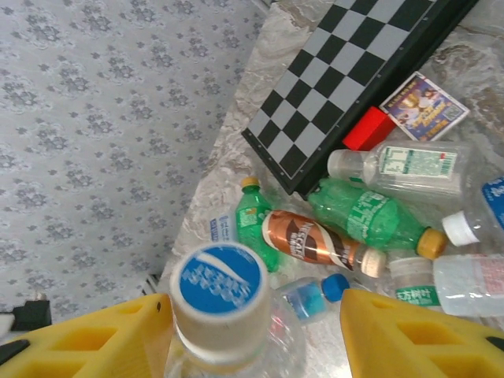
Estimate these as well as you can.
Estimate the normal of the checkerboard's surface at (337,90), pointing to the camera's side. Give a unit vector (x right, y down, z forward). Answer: (-0.71, -0.24, -0.66)
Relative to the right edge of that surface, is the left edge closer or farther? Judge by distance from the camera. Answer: Farther
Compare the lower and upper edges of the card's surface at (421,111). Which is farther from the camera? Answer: Upper
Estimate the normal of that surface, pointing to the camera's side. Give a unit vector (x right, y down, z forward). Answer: (-0.71, -0.23, -0.67)
